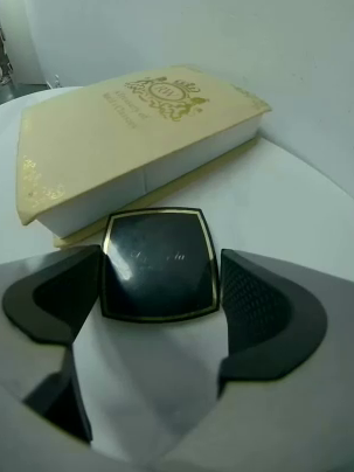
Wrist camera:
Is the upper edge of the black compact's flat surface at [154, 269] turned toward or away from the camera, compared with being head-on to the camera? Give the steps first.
Normal (right, down, forward): [0.06, -0.33, -0.94]
Result: away from the camera
